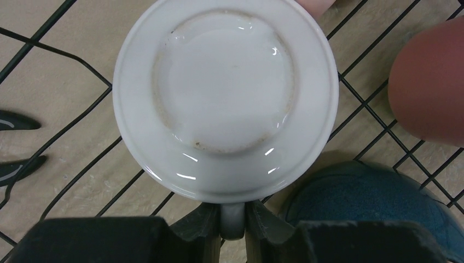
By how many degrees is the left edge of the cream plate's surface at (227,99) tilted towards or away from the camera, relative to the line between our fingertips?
2° away from the camera.

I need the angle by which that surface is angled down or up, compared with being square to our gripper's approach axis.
39° up.

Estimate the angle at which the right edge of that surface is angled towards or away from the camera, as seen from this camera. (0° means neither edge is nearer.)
4° towards the camera.

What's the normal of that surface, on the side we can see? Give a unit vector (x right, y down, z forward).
x=-0.05, y=0.03, z=-1.00

